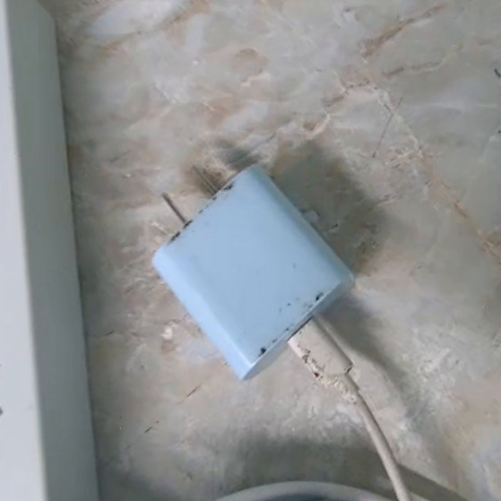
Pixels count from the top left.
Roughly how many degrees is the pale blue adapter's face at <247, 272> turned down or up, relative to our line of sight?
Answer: up by 8 degrees
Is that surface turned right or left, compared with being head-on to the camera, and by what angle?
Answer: left by 9 degrees
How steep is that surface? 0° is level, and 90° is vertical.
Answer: 2 degrees
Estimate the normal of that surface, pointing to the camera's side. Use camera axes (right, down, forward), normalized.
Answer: x=-0.14, y=-0.18, z=-0.97
